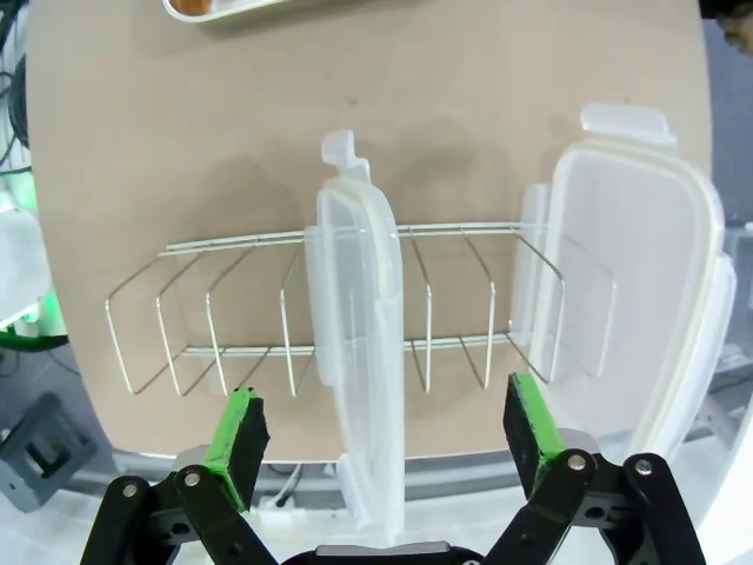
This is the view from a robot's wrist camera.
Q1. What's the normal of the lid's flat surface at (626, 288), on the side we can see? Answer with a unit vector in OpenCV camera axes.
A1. (-0.99, 0.06, -0.12)

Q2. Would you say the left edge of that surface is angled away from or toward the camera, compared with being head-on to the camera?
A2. away

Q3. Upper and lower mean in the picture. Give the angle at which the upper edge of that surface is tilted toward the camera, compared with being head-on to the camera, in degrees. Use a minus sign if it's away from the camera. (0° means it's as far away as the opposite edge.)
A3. 5

